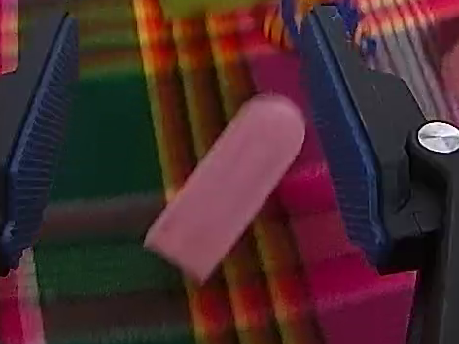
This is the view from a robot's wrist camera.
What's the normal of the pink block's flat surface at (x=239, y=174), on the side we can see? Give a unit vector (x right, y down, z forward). [0.09, -0.17, -0.98]
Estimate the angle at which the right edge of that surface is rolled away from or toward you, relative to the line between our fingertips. Away from me by 1 deg
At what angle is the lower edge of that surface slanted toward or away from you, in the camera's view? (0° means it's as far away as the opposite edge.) Toward me by 10 deg
